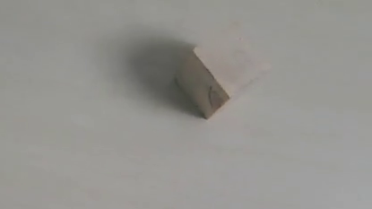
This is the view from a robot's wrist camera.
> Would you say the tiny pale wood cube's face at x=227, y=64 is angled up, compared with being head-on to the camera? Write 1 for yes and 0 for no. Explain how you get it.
Normal (right, down, forward): (0.29, -0.41, -0.87)
Result: 1
